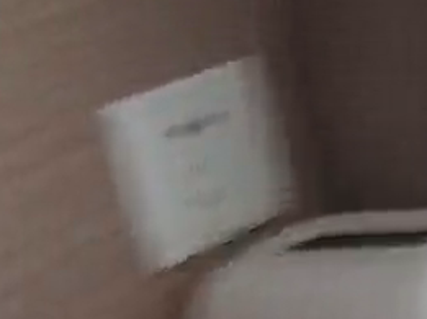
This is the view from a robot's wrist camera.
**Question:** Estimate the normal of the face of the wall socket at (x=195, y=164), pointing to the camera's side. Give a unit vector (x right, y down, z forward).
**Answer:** x=0.60, y=-0.09, z=-0.80

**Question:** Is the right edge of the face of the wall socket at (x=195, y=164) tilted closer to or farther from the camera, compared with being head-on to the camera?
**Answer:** Farther from the camera.

